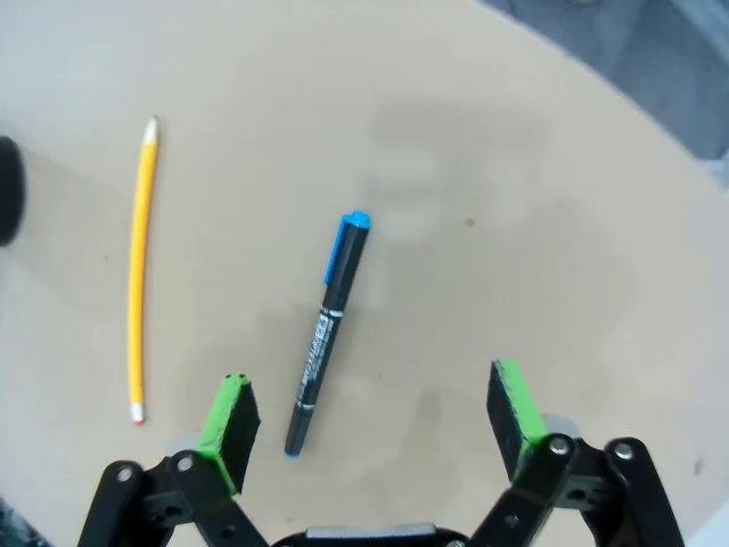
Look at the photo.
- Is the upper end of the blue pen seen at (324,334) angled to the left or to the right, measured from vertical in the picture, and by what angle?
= Right by 16°
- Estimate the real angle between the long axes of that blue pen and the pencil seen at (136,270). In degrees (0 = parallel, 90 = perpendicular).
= 5°
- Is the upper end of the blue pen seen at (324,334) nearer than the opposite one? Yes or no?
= Yes
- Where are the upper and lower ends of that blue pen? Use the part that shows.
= (359,212) and (291,456)
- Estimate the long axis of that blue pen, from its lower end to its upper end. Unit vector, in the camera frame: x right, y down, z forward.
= (0.28, -0.94, -0.20)
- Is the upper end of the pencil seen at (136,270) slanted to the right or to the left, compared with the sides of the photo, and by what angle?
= Right by 3°
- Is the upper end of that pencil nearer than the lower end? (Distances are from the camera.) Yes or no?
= Yes
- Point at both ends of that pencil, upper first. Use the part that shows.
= (155,117) and (139,424)
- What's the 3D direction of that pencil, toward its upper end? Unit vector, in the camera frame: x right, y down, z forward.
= (0.20, -0.96, -0.22)
